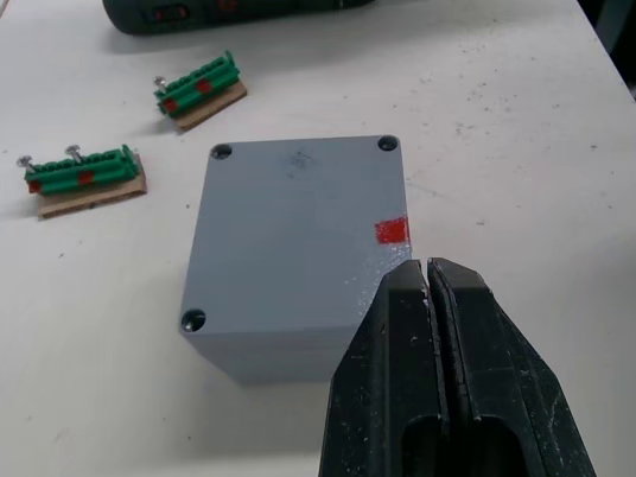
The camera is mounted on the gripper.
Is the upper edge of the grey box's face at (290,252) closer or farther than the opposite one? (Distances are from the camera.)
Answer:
Farther.
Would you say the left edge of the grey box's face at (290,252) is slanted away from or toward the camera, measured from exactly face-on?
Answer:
Away.
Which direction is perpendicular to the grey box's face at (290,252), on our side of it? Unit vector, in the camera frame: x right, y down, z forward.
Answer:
(-0.13, -0.51, -0.85)
